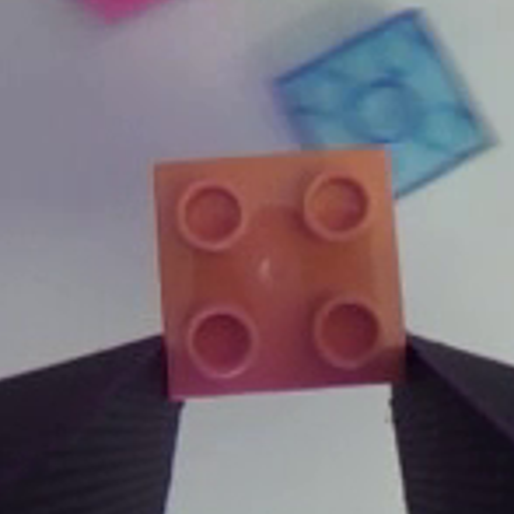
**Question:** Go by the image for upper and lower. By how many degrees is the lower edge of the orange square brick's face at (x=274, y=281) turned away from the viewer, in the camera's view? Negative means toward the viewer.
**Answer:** 2

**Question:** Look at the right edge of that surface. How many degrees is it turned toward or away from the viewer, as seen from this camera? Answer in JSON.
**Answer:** {"direction": "none", "degrees": 0}

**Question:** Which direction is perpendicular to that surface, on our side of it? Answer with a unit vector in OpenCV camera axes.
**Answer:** x=-0.03, y=0.01, z=-1.00

